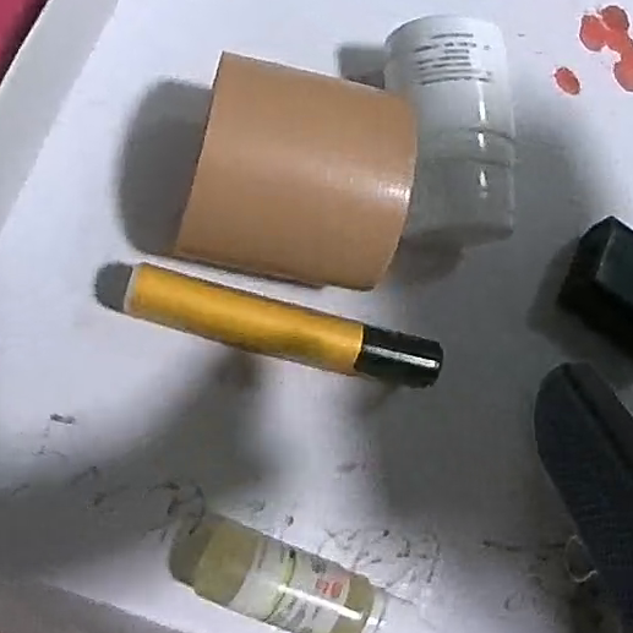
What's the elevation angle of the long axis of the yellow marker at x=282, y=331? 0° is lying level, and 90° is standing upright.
2°
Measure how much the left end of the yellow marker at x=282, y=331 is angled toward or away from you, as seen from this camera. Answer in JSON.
{"direction": "toward", "degrees": 8}
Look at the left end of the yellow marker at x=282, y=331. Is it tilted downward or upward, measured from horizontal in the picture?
Up
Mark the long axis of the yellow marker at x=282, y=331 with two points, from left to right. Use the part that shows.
x=126, y=286 and x=439, y=371
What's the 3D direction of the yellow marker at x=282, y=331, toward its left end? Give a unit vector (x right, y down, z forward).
(-0.95, -0.26, -0.17)
